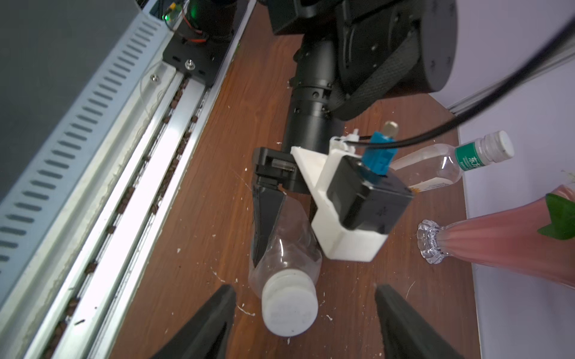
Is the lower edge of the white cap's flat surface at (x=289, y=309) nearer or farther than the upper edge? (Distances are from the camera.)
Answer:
farther
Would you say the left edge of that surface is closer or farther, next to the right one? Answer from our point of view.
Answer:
closer
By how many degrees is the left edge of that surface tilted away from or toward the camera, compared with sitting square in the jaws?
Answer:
toward by 9°
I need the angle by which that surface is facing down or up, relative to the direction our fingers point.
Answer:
up by 18°
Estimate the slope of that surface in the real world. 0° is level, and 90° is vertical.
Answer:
31°
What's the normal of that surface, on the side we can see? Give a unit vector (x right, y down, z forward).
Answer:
x=0.11, y=0.14, z=-0.98
